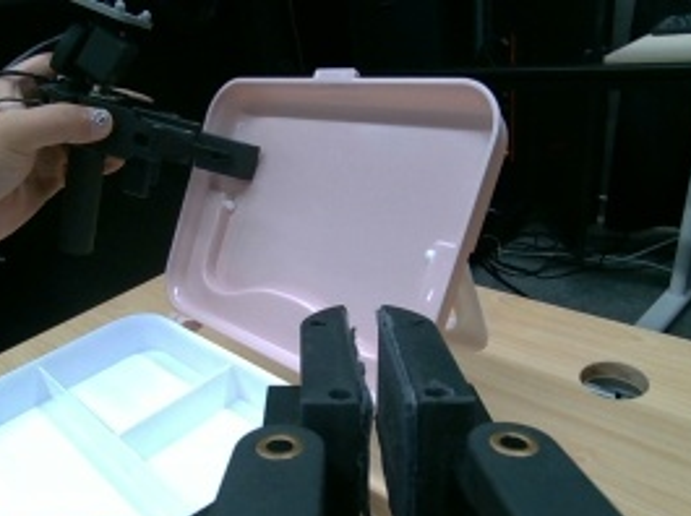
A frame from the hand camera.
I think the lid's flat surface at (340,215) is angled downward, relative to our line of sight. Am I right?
no

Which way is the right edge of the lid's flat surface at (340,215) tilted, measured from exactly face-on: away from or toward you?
toward me

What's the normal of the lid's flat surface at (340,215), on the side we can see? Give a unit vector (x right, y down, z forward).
(-0.64, -0.20, -0.74)

